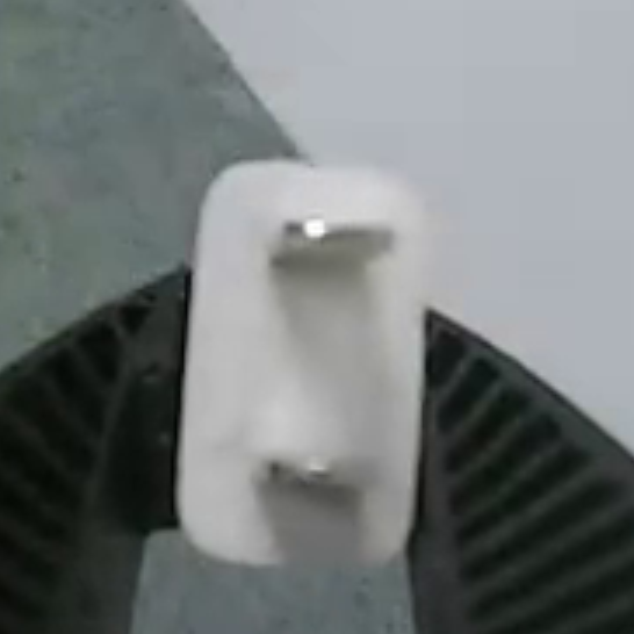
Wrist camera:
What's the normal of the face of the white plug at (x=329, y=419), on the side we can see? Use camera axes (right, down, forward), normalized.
[0.11, -0.41, -0.90]
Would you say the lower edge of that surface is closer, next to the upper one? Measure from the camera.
Yes
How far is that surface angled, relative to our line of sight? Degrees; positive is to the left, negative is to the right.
-7
